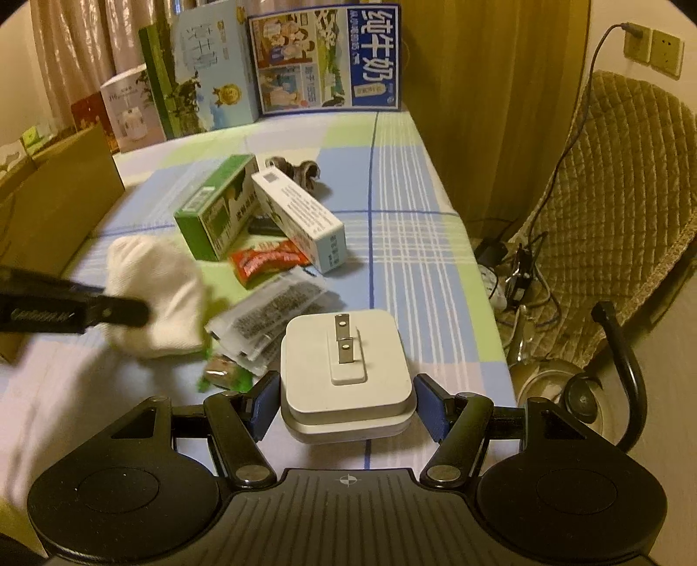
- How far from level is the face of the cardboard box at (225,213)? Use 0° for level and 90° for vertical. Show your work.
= Normal (right, down, forward): x=0.95, y=0.09, z=-0.28
Up: x=-0.04, y=-0.69, z=-0.72
Result: 84 degrees
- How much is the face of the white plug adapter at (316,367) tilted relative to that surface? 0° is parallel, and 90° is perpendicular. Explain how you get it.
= Normal (right, down, forward): x=-0.01, y=-0.78, z=-0.62
Other normal: x=0.95, y=0.09, z=-0.28
Result: 84 degrees
